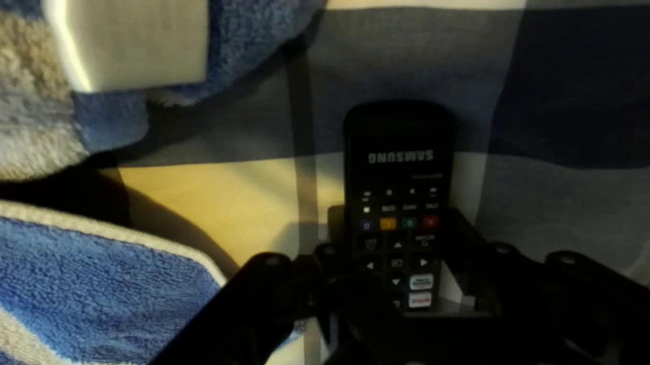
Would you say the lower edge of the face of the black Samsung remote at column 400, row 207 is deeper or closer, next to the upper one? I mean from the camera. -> deeper
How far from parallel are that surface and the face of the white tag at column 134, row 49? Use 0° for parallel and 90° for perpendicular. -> 34 degrees
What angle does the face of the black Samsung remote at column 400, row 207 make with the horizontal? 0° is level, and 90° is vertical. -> 12 degrees
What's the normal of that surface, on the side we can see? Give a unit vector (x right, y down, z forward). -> [0.02, 0.38, -0.92]
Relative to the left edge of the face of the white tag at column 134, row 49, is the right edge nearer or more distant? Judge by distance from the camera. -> more distant
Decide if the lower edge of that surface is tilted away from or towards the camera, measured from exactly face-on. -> away
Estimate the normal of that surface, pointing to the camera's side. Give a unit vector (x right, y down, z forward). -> [0.55, 0.46, -0.70]
